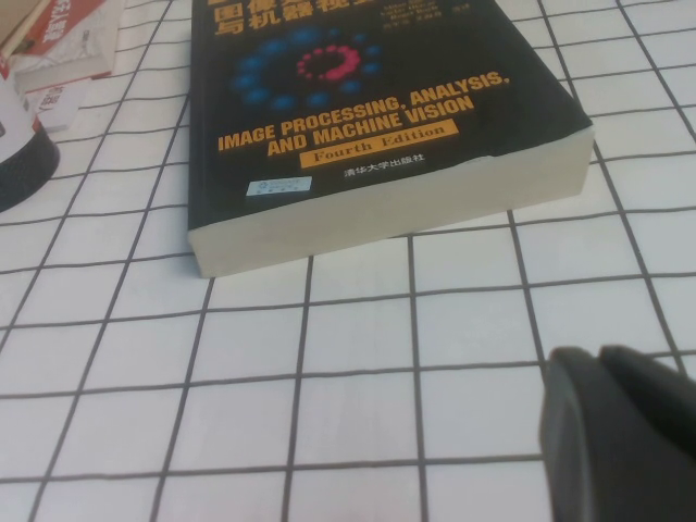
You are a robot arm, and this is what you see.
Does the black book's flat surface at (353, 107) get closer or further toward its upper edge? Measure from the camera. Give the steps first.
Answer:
Normal (right, down, forward): (-0.19, -0.68, -0.71)
Result: further
